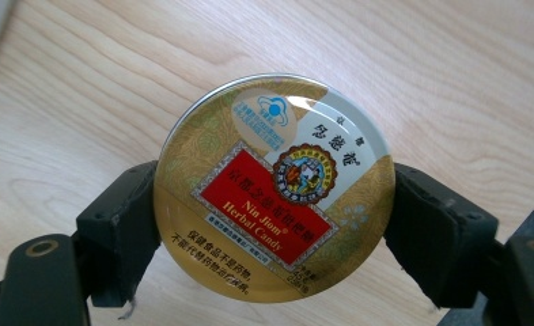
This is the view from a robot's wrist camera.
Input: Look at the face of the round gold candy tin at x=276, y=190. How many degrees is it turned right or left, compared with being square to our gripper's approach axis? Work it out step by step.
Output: Normal (right, down, forward): [0.12, 0.27, -0.95]
Fingers: [-0.07, -0.31, 0.95]
Result: right by 3 deg
